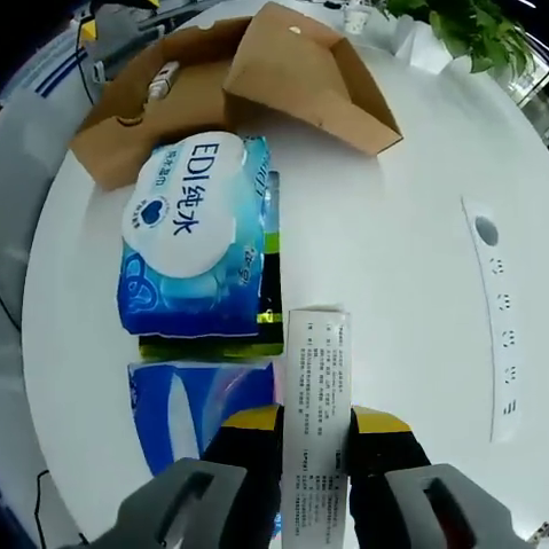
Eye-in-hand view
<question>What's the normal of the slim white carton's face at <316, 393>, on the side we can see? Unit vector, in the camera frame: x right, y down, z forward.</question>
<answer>x=-0.08, y=-0.41, z=-0.91</answer>
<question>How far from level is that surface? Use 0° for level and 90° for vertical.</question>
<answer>10°.</answer>
